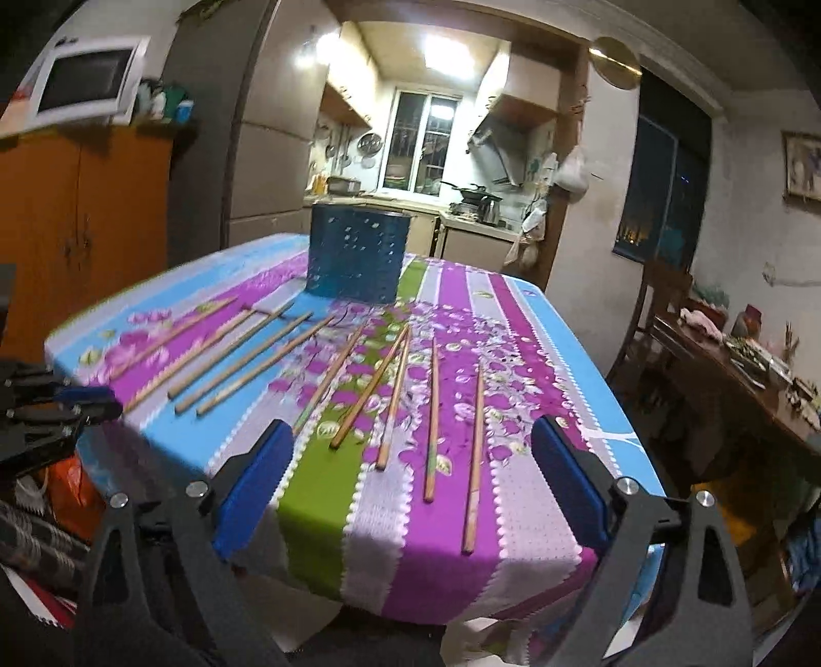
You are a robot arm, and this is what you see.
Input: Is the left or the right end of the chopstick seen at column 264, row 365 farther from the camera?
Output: Right.
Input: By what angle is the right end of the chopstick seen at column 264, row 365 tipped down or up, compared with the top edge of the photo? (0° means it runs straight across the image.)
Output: 36 degrees up.
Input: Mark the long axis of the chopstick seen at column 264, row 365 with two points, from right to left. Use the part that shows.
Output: column 333, row 317 and column 197, row 415
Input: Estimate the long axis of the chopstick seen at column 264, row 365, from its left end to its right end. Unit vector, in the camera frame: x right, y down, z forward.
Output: x=0.30, y=-0.37, z=0.88
